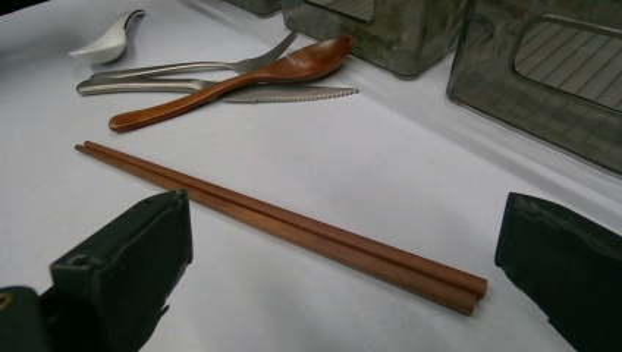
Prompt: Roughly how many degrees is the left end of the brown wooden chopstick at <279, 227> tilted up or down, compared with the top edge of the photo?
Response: 22° up

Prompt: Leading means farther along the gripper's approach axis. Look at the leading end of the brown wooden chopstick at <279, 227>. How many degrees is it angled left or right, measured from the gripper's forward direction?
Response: 63° left

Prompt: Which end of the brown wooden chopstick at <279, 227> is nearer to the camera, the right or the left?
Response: right

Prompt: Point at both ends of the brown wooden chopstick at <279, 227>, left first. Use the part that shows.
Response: <76, 146> and <474, 305>

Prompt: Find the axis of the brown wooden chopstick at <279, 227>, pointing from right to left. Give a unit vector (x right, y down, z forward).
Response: x=-0.88, y=-0.28, z=0.38

